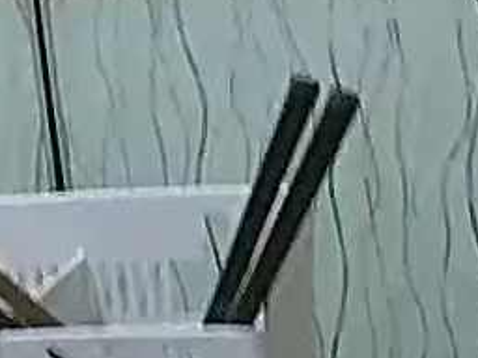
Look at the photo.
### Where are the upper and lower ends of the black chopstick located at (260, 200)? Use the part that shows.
(308, 77) and (213, 324)

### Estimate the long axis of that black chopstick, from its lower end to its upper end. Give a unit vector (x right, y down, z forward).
[0.25, -0.70, -0.67]

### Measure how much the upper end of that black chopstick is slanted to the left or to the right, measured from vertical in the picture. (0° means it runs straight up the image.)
21° right

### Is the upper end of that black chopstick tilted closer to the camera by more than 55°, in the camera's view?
no

